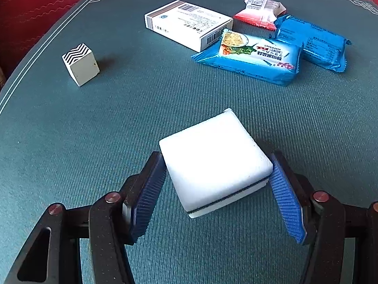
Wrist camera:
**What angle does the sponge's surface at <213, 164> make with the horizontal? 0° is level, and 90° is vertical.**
3 deg

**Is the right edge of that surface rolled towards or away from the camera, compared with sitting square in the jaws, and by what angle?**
3 deg towards

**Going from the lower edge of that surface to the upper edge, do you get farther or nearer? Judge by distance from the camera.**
Farther

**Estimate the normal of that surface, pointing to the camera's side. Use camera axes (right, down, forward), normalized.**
[-0.14, -0.51, -0.85]

